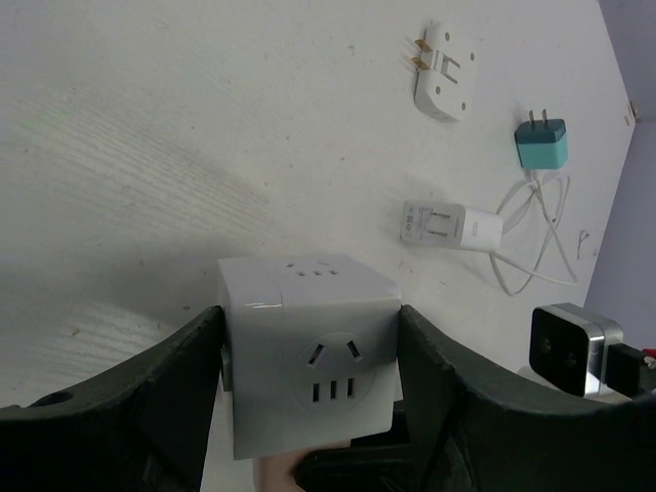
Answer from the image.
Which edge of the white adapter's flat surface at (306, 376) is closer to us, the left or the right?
the left edge
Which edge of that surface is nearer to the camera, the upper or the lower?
the upper edge
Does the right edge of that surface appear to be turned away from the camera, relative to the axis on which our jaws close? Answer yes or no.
yes
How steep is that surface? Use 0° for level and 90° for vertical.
21°
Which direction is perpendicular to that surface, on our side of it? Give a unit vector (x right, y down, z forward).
(0.31, 0.20, -0.93)
